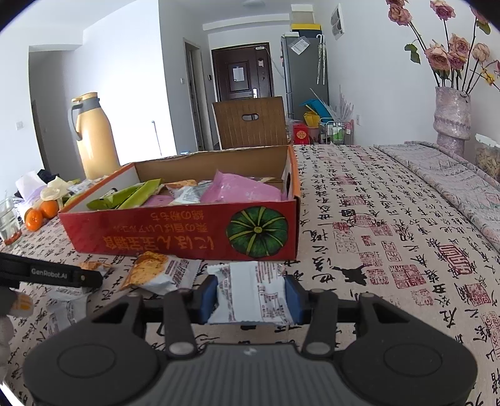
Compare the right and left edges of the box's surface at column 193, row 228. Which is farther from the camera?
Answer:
The left edge.
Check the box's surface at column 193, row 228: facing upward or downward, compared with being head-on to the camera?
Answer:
Downward.
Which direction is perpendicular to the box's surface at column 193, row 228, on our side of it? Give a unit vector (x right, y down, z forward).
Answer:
(-0.12, 0.48, -0.87)
